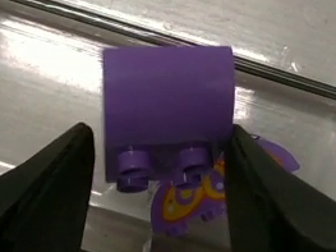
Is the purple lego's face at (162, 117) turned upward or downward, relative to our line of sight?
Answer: Down.
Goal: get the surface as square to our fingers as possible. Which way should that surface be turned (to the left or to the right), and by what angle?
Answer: Turn it 6° left.
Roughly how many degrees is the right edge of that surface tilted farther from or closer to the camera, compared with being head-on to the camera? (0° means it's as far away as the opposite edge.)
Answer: 3° farther.
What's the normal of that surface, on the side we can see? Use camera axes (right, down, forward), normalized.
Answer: [0.06, 0.31, -0.95]
